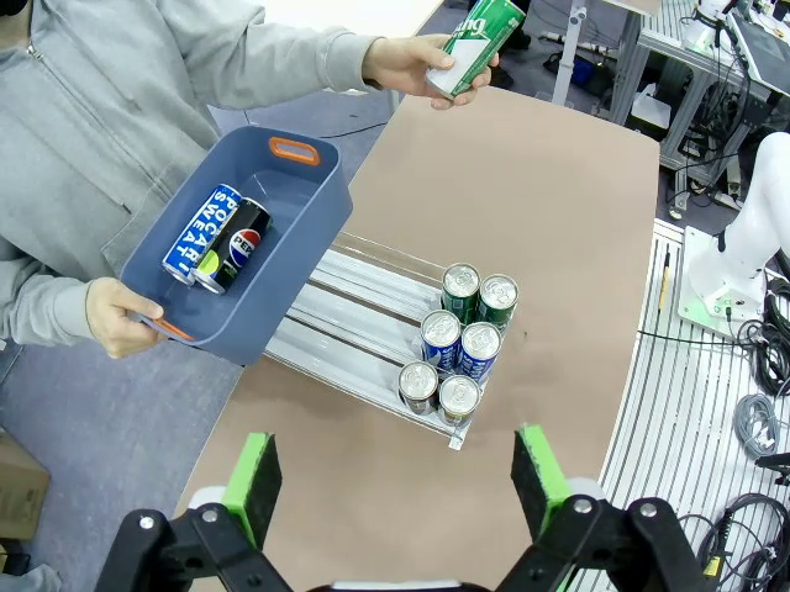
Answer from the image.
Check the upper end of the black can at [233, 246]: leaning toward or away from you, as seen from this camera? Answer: Away
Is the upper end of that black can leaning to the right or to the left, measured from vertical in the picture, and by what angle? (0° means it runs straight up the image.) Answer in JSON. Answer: {"direction": "right", "degrees": 33}
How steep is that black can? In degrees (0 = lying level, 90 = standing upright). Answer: 3°
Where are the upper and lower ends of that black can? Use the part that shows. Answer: [260, 205] and [206, 288]
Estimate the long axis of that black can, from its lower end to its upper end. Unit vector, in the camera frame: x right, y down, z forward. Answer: x=0.45, y=-0.84, z=0.29
